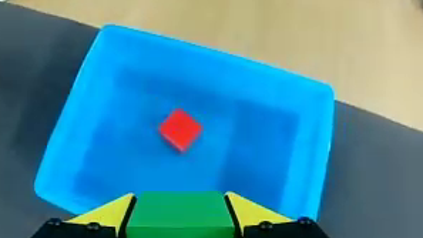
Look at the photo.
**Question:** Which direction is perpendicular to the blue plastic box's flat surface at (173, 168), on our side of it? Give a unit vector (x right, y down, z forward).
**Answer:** (0.09, -0.25, -0.96)

